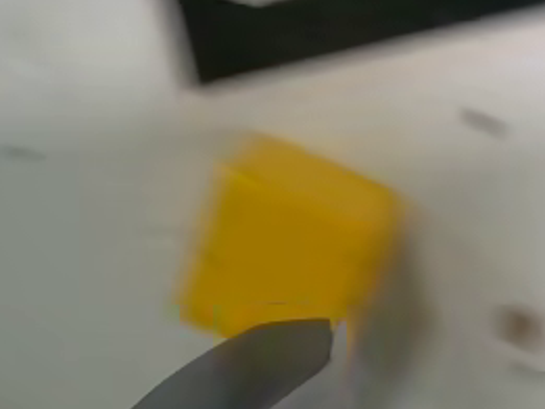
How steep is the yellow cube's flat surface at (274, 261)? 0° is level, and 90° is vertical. 7 degrees.
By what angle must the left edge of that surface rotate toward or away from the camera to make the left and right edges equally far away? Turn it 18 degrees toward the camera.
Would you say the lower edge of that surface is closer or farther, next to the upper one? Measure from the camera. Farther.
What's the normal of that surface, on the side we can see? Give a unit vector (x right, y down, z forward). (-0.31, 0.16, -0.94)
